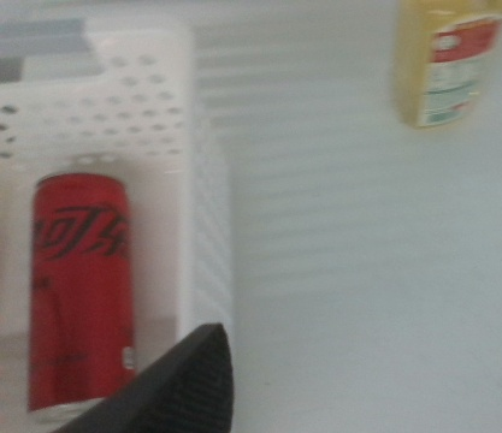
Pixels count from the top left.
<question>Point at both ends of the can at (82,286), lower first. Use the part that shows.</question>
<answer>(81,404) and (83,173)</answer>
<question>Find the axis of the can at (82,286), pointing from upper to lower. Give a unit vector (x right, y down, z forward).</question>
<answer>(0.10, 0.91, -0.40)</answer>
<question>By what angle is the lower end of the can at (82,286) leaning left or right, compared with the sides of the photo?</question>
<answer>left by 1 degree</answer>
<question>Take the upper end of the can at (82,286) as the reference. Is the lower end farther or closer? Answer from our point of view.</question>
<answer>closer</answer>
